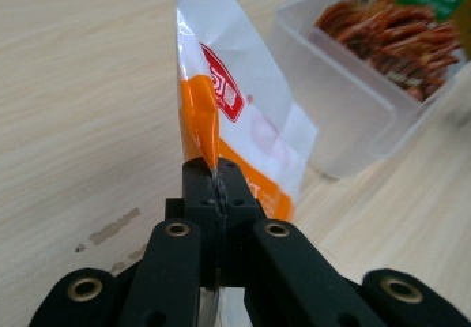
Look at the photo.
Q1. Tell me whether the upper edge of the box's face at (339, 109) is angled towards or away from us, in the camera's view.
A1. Towards

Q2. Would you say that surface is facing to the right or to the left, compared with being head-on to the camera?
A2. Left

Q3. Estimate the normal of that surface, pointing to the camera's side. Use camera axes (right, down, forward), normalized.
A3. x=-0.68, y=0.50, z=-0.54

